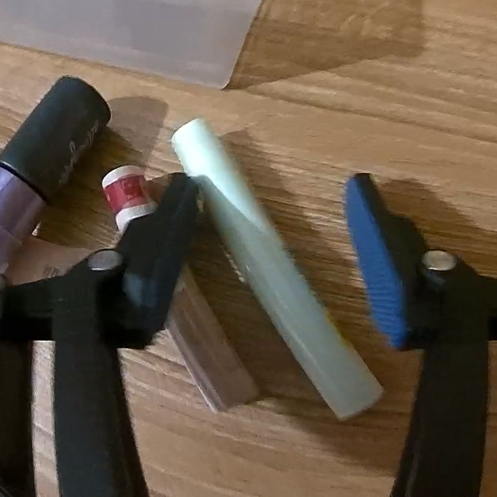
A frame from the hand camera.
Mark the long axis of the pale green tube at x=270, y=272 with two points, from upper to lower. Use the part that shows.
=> x=186, y=124 and x=363, y=410
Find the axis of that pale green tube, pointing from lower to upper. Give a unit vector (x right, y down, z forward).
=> x=-0.48, y=-0.85, z=0.21
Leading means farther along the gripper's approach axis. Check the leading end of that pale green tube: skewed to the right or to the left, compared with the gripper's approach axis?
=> Left
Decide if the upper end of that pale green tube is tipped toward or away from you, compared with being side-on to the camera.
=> Away
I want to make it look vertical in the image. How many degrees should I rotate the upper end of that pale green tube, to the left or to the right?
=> Turn it 32 degrees right
